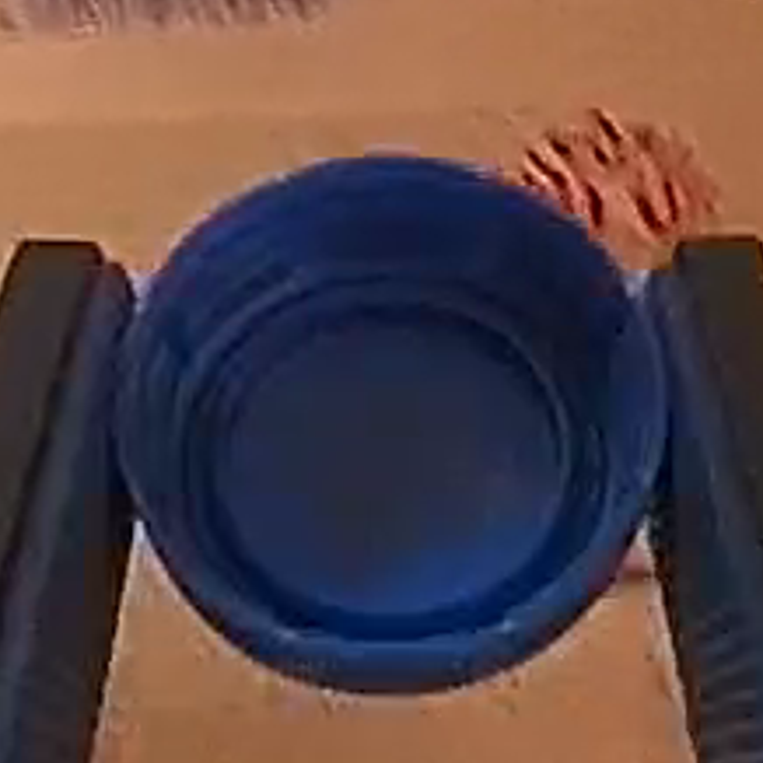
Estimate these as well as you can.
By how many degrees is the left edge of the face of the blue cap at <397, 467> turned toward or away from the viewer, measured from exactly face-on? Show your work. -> Normal (right, down, forward): x=0.06, y=-0.12, z=-0.99
Result: 4° toward
